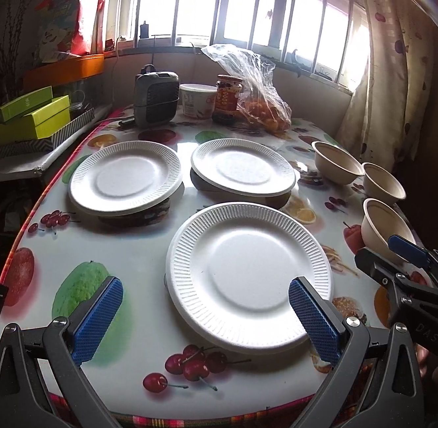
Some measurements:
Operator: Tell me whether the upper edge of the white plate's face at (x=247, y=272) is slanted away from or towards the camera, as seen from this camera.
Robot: Away from the camera
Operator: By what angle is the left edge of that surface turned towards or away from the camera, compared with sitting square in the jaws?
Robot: Towards the camera by 5°
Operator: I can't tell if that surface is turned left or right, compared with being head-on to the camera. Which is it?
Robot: Right
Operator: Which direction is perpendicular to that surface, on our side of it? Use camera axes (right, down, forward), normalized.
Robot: (0.14, -0.71, -0.69)
